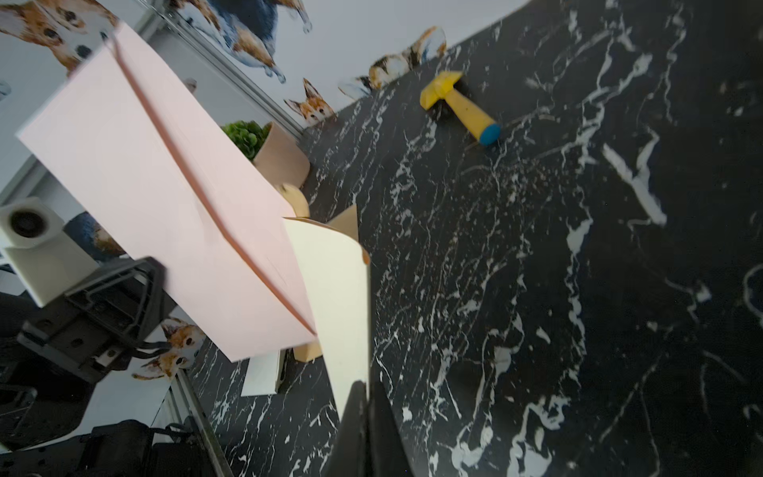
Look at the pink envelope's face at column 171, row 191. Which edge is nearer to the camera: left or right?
right
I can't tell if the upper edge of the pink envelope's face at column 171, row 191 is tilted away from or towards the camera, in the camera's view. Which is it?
towards
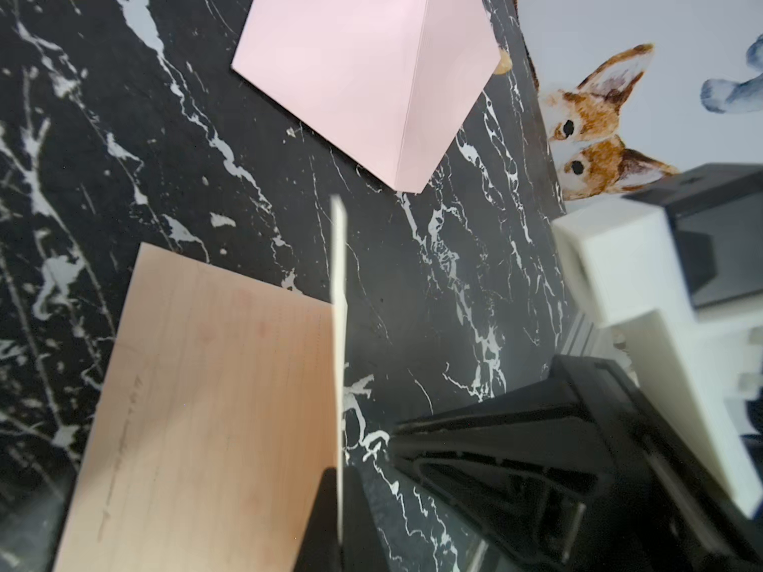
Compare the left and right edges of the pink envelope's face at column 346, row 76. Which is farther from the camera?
right
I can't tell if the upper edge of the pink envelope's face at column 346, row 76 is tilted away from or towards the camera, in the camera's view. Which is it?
away
